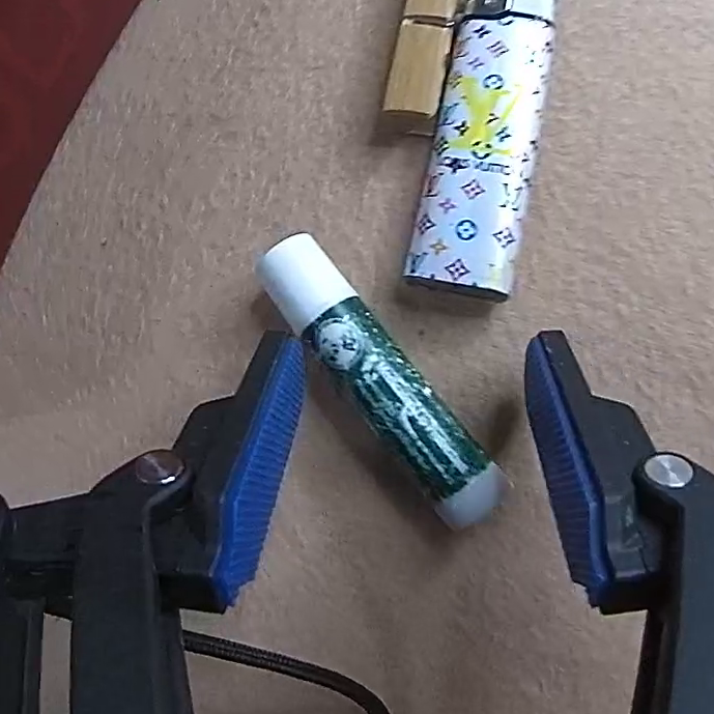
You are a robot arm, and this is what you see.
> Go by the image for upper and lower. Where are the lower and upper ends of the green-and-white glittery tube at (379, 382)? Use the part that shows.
(492, 513) and (272, 245)
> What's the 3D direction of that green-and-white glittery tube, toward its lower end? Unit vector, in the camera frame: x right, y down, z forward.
x=0.61, y=0.77, z=-0.18
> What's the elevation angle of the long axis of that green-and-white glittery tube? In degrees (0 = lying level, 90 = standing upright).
0 degrees
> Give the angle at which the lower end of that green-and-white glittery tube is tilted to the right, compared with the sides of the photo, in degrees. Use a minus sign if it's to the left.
39
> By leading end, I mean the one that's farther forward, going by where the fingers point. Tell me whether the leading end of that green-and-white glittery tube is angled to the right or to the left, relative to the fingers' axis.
left
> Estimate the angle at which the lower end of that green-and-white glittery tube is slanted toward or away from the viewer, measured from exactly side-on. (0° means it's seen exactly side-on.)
toward by 8 degrees
